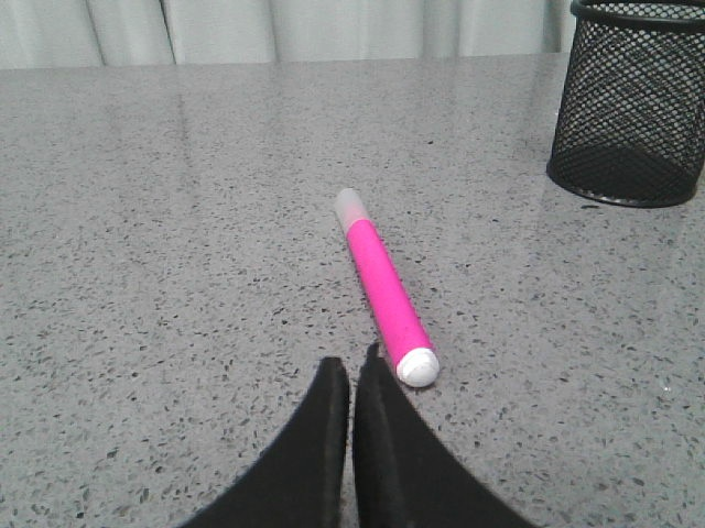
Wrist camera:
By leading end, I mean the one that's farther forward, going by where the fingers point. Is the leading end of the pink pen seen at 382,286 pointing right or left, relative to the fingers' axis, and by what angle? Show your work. Ends: upper 340,190; lower 426,385
Axis, lower to upper (right, down, forward): [-0.20, -0.53, 0.82]
Fingers: [-0.01, -0.39, 0.92]
Result: 12 degrees left
